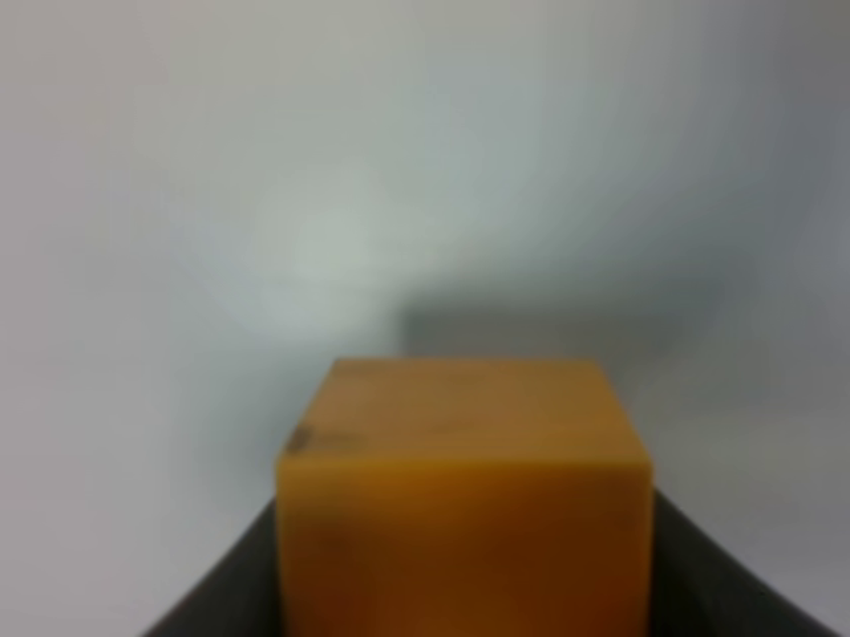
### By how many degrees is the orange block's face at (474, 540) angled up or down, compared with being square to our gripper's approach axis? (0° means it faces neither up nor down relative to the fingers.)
Up by 11°

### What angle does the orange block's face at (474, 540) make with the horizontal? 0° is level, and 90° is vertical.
4°

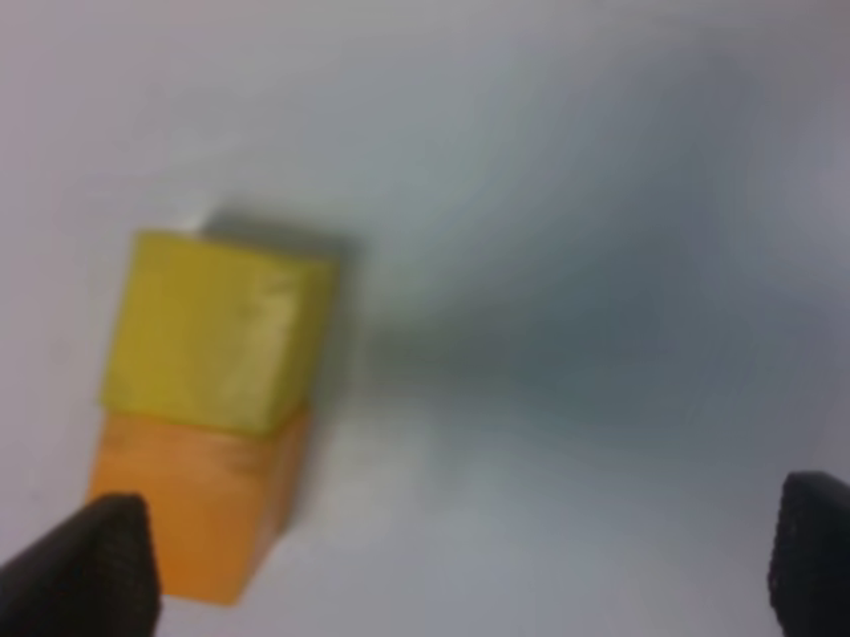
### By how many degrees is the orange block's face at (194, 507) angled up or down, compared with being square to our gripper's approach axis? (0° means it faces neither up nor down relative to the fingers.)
Up by 21°

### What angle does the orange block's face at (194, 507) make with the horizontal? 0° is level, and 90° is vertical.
4°

